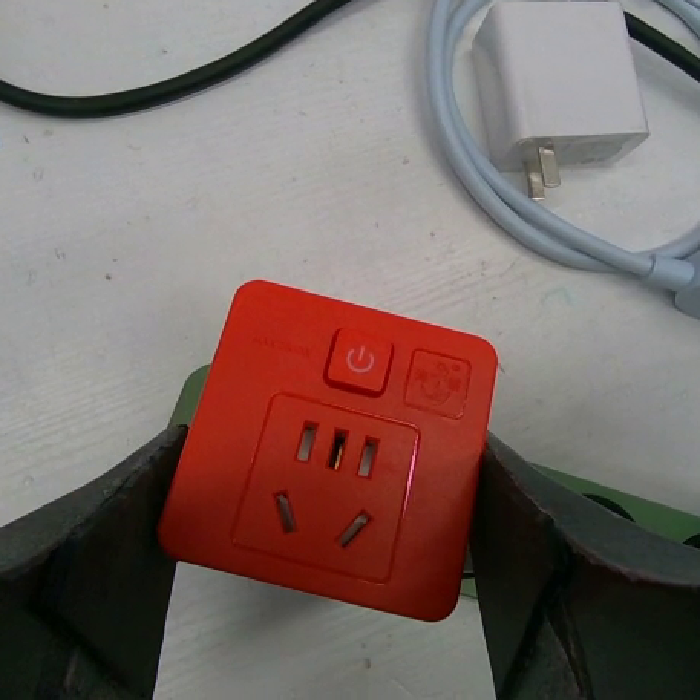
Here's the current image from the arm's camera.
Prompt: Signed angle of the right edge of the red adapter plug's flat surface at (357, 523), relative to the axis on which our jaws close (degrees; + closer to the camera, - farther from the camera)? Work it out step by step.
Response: Normal (right, down, forward): (0.04, -0.28, -0.96)
Line between the fingertips: (1.00, 0.00, -0.01)
Result: -3

